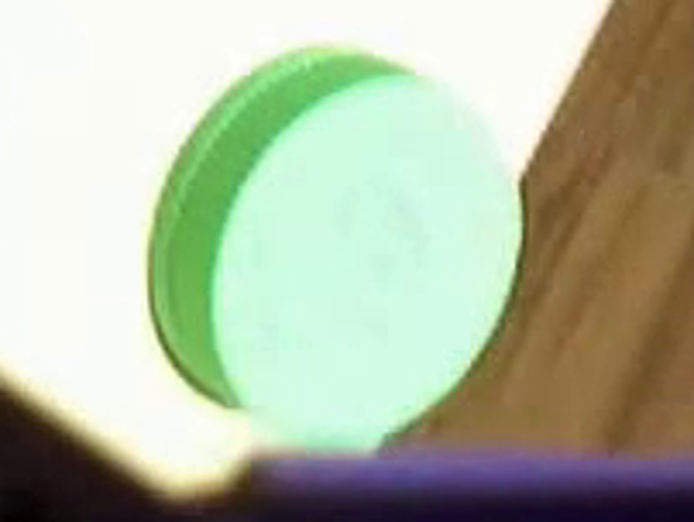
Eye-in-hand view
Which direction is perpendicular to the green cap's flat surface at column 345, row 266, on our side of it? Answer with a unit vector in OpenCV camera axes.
x=0.54, y=0.37, z=-0.76

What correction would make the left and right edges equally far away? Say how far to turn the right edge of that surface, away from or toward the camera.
Turn it 35 degrees toward the camera

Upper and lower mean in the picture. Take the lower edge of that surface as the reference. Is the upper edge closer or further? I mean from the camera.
Closer

